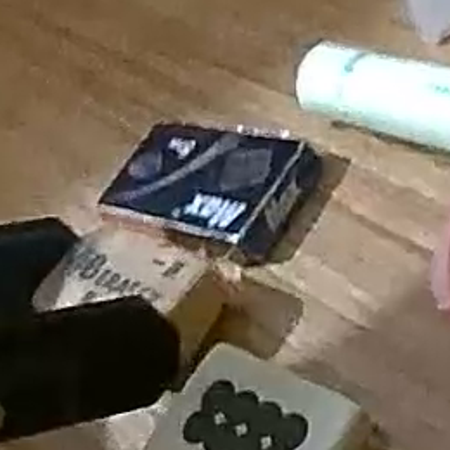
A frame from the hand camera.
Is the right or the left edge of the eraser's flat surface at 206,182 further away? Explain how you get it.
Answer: Normal (right, down, forward): (-0.46, -0.66, -0.59)
Result: left
